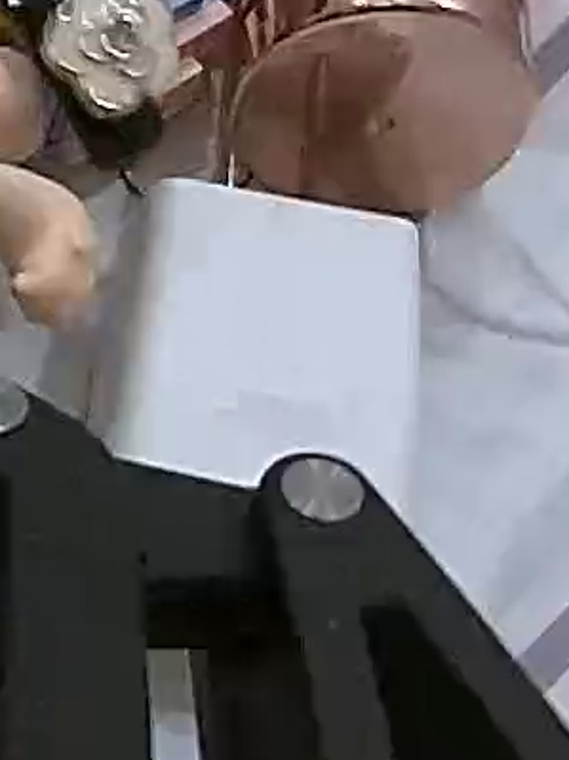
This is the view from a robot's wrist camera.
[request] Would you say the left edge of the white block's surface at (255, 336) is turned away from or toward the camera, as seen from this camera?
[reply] Toward.
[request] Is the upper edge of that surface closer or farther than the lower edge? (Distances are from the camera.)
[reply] Farther.
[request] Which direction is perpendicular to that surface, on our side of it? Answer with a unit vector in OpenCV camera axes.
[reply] (0.42, -0.36, -0.83)
